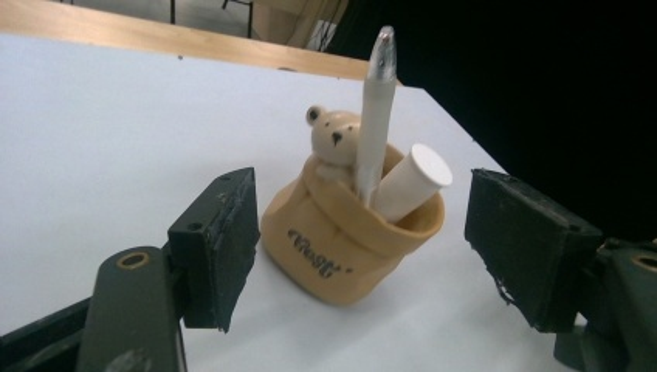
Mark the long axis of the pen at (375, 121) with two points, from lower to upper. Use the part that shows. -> (363, 206) and (388, 26)
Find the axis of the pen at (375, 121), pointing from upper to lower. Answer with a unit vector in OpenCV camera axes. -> x=-0.02, y=0.71, z=0.70
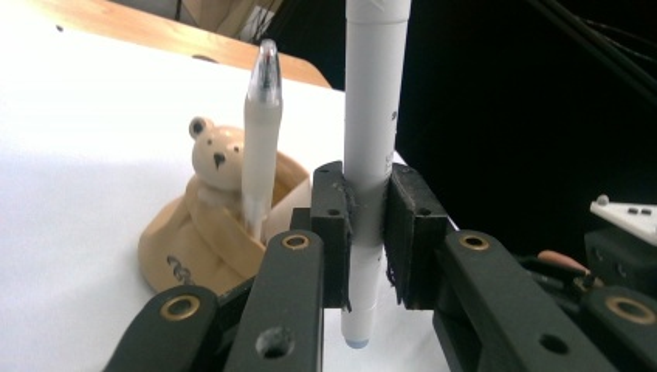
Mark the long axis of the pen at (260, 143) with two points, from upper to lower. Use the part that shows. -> (266, 39) and (255, 240)
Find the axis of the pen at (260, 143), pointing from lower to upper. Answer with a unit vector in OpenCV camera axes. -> x=0.18, y=-0.69, z=-0.70
